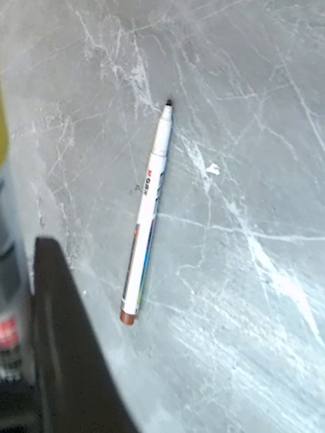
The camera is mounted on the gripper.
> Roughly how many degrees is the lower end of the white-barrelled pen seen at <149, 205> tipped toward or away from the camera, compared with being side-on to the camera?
away from the camera by 17 degrees
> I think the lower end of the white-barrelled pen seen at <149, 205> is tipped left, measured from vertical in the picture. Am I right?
yep
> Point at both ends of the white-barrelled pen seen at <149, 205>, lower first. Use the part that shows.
<126, 324> and <169, 100>
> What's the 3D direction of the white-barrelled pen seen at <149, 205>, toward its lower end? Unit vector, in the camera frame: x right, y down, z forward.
[-0.25, 0.92, 0.29]
